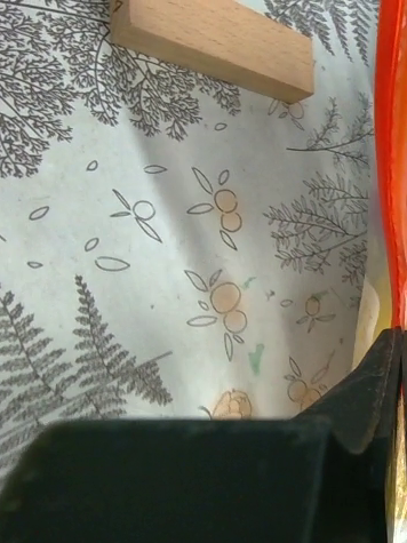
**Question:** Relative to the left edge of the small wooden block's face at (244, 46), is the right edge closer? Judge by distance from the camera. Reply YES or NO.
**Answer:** NO

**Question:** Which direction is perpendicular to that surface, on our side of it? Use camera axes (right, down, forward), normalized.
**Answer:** x=0.50, y=-0.02, z=-0.86

